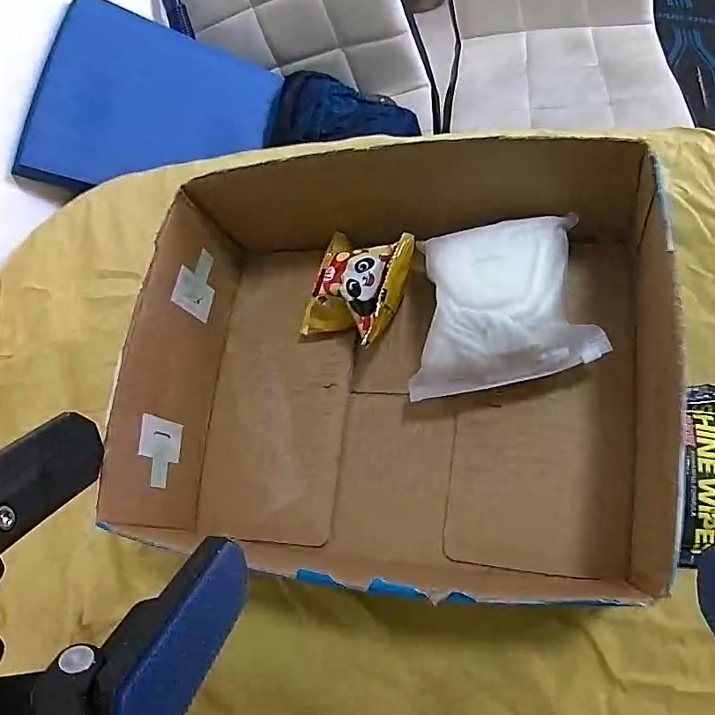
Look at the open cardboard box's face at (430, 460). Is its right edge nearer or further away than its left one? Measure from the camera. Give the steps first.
Normal (right, down, forward): x=-0.36, y=-0.32, z=-0.87
Result: Nearer.
